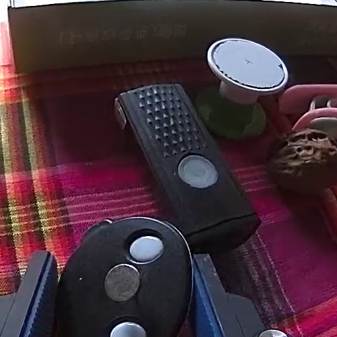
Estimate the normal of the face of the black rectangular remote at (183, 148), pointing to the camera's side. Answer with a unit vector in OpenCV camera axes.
[0.16, -0.60, -0.78]
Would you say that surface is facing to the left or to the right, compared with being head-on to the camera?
right
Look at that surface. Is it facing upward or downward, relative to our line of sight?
up
